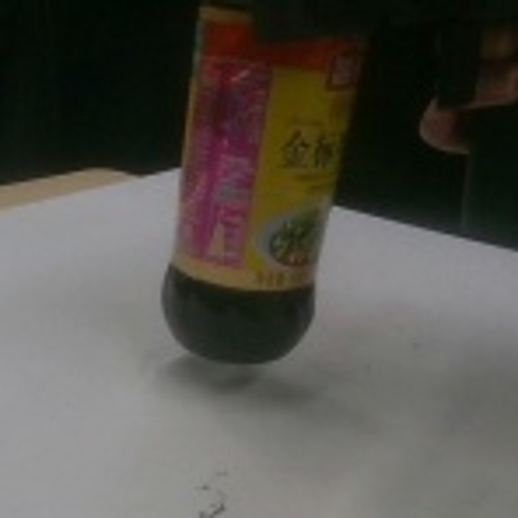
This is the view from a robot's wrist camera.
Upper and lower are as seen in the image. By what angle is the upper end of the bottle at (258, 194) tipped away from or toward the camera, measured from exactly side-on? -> Toward the camera by 12°.
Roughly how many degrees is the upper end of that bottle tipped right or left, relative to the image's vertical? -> Right by 8°.
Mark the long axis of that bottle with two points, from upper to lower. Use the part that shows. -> (284, 3) and (234, 363)
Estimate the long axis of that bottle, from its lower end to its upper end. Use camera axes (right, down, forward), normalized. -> x=0.12, y=-0.95, z=-0.27
